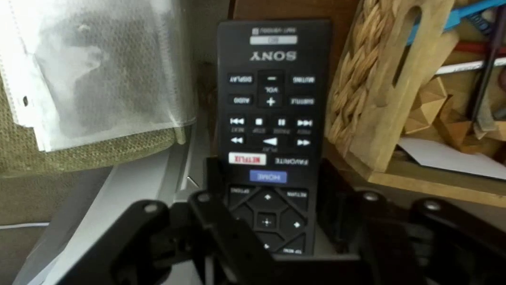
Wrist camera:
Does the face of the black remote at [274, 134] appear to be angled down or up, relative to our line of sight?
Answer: down
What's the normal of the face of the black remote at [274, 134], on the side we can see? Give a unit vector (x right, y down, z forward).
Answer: [-0.04, 0.32, -0.95]
